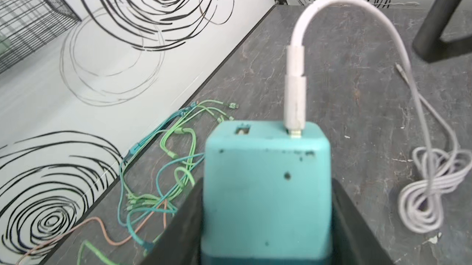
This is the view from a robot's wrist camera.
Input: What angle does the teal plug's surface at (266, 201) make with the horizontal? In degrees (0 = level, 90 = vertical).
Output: 51°
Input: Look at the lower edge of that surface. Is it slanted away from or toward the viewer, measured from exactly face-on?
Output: away
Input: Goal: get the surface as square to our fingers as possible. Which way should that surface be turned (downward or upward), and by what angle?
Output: turn it down by 31°
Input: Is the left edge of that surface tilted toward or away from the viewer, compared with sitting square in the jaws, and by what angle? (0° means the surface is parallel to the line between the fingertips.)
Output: away by 2°
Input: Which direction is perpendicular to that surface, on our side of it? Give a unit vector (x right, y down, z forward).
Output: x=-0.15, y=0.22, z=-0.96
